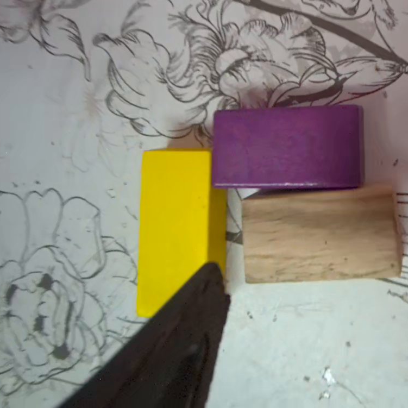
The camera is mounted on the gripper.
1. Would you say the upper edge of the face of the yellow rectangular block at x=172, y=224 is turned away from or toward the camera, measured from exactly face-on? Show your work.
Normal (right, down, forward): (-0.49, 0.19, -0.85)
Result: Toward the camera.
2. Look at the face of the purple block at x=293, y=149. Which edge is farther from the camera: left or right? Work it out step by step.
Normal (right, down, forward): (-0.52, 0.22, -0.83)
Result: The left edge.
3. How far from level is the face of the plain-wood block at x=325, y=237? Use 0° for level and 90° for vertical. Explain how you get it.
Normal (right, down, forward): (-0.53, 0.17, -0.83)
Up: (-0.52, 0.18, -0.84)
Result: 1°.
